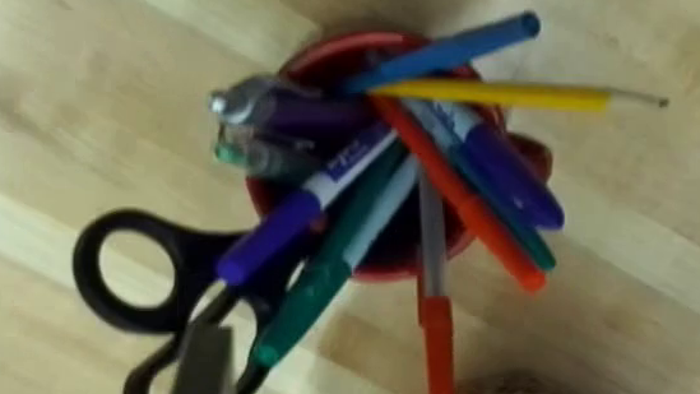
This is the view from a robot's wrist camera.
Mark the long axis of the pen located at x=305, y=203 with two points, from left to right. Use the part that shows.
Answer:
x=223, y=280 and x=389, y=125
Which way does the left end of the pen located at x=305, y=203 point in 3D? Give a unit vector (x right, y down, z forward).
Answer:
[-0.56, 0.54, -0.62]
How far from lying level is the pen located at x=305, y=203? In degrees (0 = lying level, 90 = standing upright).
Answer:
47 degrees
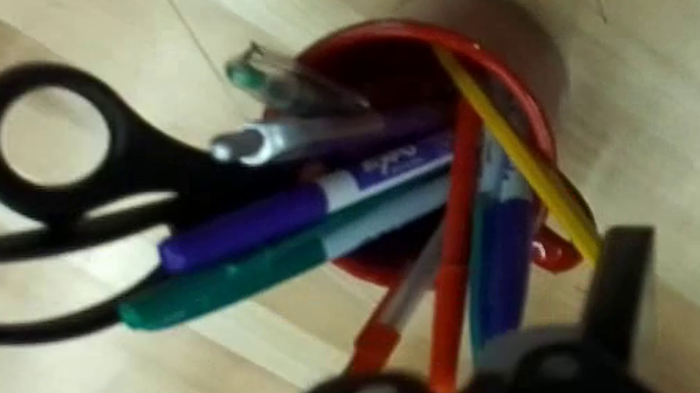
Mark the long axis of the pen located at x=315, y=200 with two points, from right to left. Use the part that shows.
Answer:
x=453, y=143 and x=161, y=263
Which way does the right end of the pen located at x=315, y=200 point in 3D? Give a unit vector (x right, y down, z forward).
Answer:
[0.80, -0.36, 0.47]
